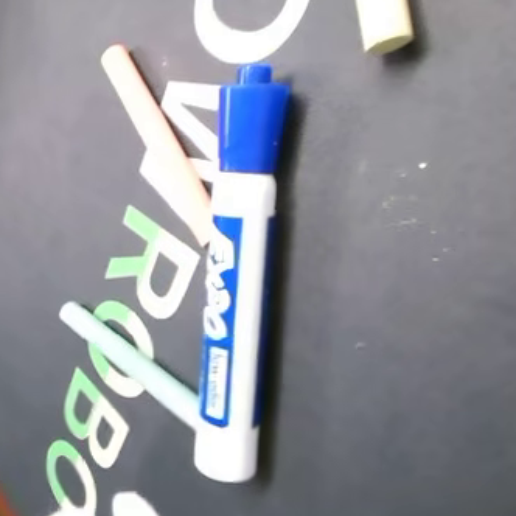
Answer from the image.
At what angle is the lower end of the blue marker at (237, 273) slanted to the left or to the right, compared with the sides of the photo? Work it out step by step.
Ends: lower (220, 481); upper (256, 64)
Result: to the left by 5 degrees
